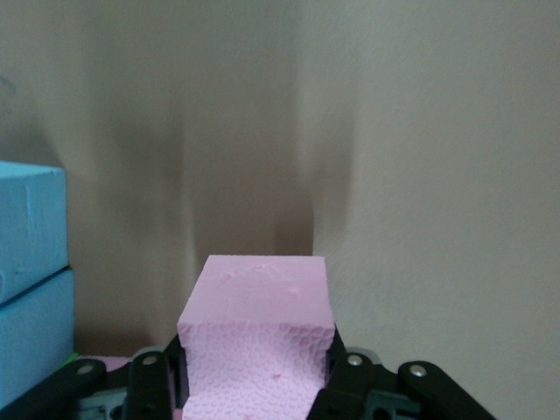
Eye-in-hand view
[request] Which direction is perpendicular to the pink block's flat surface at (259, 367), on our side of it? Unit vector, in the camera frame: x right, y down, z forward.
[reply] (-0.02, 0.21, -0.98)
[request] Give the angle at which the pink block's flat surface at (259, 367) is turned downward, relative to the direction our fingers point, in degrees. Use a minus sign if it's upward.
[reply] 8
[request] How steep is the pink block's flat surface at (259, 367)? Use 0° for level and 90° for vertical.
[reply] 1 degree
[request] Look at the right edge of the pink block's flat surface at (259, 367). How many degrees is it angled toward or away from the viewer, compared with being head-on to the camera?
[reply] toward by 5 degrees
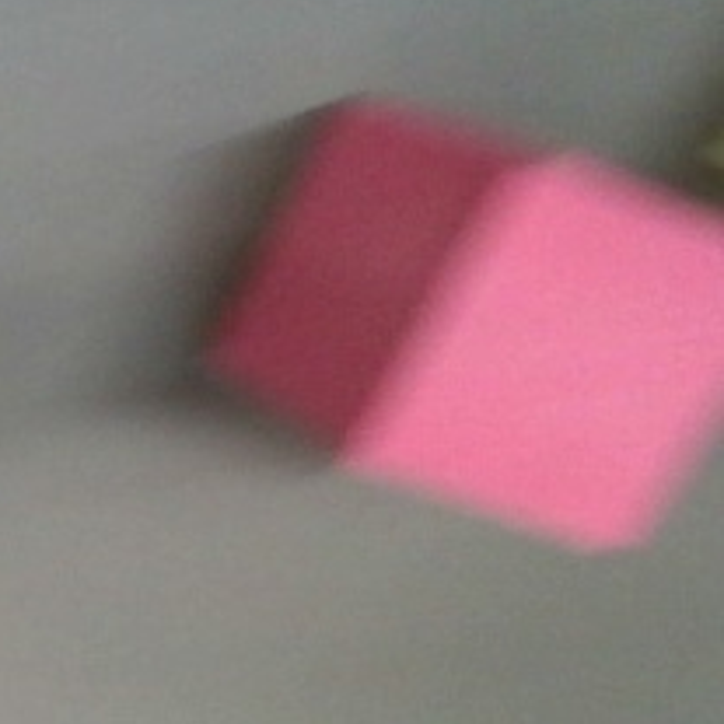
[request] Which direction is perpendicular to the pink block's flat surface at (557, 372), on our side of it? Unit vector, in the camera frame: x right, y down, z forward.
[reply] (0.48, 0.35, -0.81)
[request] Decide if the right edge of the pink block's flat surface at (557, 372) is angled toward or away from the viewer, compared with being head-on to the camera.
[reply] away
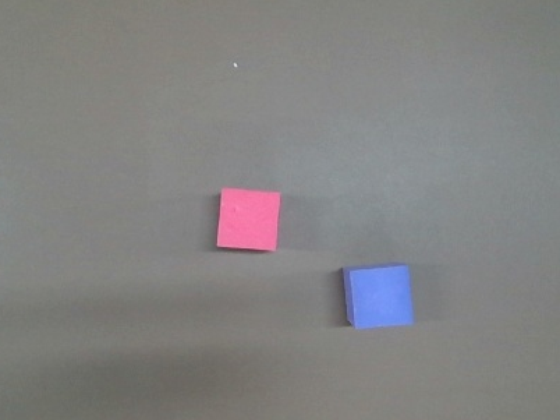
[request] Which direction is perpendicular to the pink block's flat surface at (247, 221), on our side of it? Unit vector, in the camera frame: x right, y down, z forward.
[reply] (0.02, -0.06, -1.00)
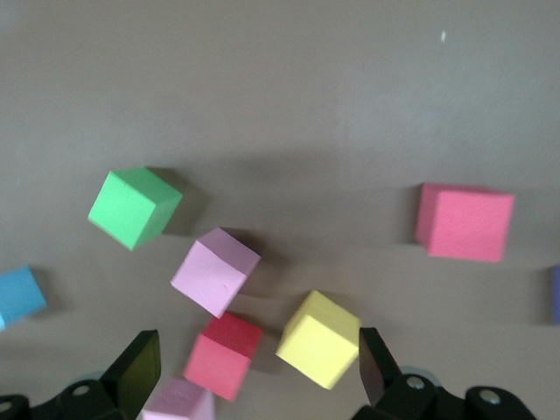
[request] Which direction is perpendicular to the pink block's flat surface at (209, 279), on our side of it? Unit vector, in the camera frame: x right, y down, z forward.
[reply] (-0.19, 0.20, -0.96)
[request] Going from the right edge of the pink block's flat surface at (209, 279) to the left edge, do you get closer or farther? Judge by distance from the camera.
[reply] farther
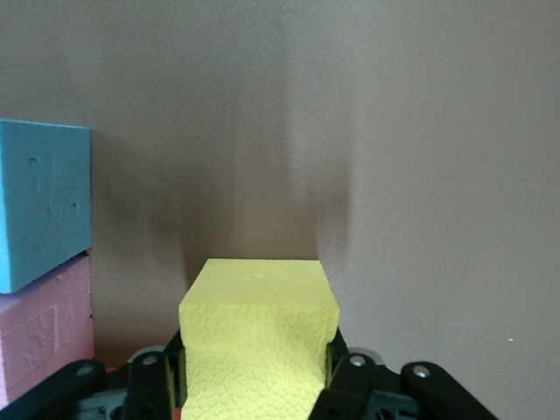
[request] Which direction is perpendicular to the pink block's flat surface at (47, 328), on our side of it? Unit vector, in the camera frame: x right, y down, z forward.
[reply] (1.00, 0.09, 0.05)
